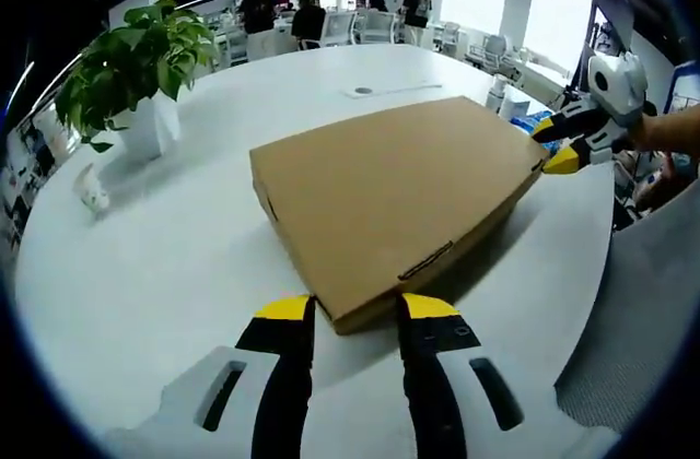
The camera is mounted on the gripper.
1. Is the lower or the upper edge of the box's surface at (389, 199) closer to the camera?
Lower.
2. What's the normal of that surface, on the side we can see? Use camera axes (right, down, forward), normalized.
x=0.00, y=-0.55, z=-0.84
